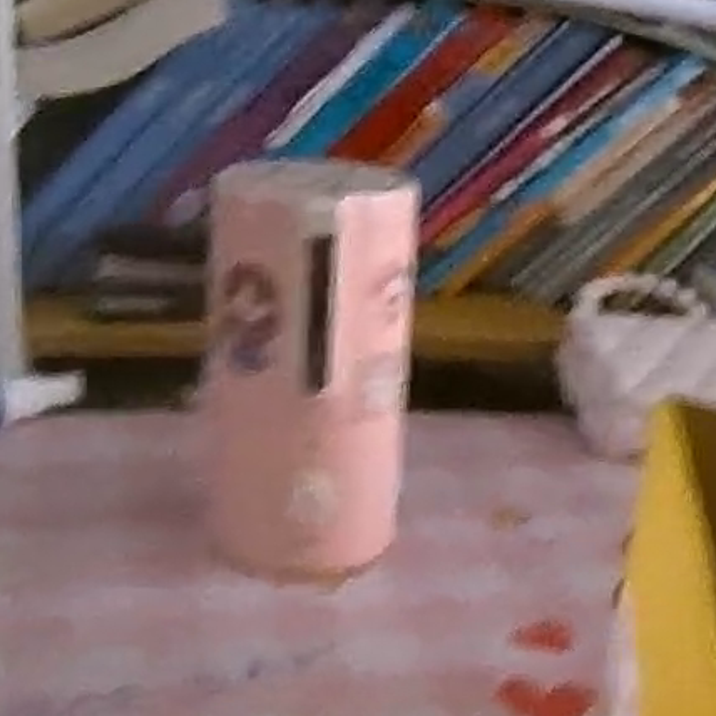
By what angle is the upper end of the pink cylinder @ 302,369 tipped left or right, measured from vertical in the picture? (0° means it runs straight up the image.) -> 1° right
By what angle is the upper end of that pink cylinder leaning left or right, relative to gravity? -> 1° left
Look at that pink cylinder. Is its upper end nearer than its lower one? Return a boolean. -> true
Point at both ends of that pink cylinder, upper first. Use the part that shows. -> 308,161 and 298,578
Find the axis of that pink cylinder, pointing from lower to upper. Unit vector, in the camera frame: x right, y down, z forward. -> [0.04, -0.95, -0.30]
